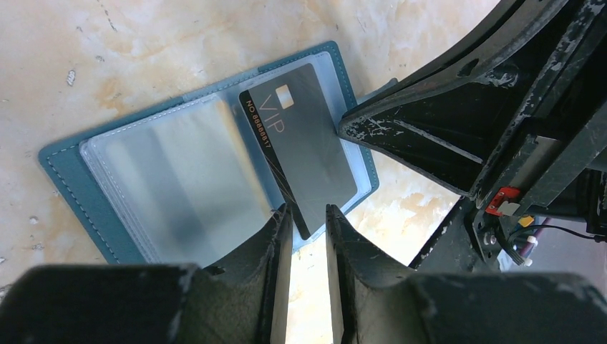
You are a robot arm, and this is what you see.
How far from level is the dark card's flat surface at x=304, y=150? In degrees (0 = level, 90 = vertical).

5 degrees

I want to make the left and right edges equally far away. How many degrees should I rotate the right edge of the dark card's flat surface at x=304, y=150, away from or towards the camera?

Turn it towards the camera by 38 degrees

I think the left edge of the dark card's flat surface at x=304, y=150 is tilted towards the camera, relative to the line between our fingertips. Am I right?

Yes

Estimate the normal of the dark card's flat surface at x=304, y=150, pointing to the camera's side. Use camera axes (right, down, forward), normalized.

(0.62, 0.01, -0.79)

